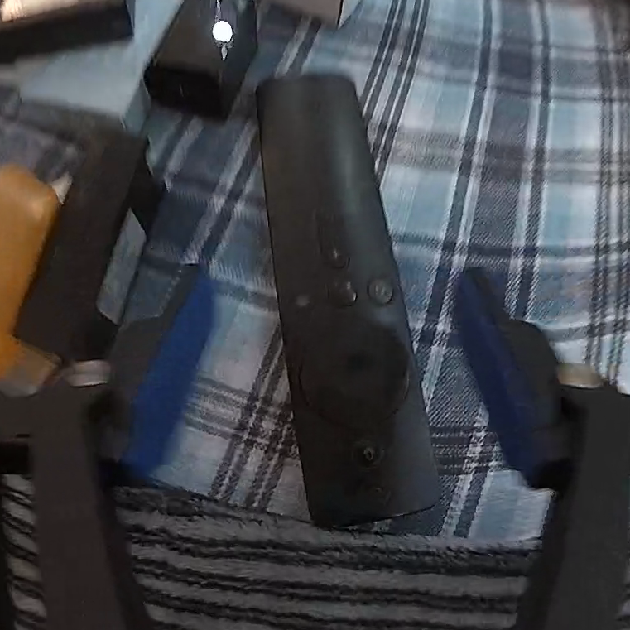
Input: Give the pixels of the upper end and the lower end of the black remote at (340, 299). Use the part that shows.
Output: (302, 74) and (379, 520)
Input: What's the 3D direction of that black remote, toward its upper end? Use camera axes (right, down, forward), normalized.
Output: x=-0.14, y=-0.96, z=0.24
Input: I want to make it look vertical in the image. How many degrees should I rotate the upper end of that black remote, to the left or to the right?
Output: turn it right by 10 deg
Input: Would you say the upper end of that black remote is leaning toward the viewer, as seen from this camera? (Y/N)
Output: N
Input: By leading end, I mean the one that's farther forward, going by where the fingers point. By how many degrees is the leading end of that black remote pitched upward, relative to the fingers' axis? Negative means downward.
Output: 42
